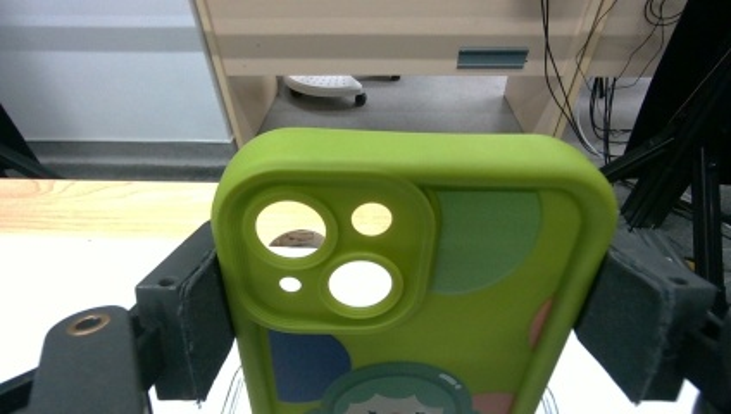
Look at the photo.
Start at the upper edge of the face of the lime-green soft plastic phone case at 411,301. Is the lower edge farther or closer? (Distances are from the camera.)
farther
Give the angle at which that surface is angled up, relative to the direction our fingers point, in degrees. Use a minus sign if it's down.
-13
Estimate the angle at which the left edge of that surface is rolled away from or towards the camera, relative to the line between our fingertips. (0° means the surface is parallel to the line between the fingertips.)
away by 1 degree
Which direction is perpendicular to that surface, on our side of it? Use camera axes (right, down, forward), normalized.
[-0.01, 0.51, -0.86]
